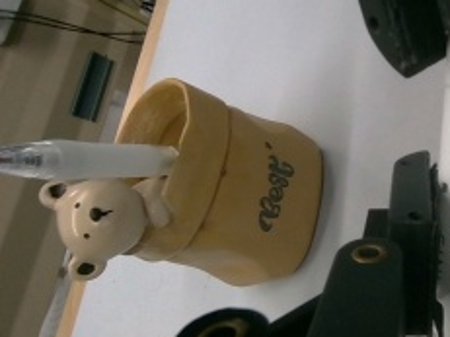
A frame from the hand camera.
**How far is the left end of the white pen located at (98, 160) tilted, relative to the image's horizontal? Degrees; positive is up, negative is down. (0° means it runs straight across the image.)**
1

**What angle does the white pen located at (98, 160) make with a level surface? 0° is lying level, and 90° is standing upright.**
55°

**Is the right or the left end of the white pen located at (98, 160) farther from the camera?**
right

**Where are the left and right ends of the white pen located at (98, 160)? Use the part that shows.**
(0, 158) and (176, 162)

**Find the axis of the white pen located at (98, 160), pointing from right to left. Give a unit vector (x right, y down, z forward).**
(-0.47, 0.00, -0.88)

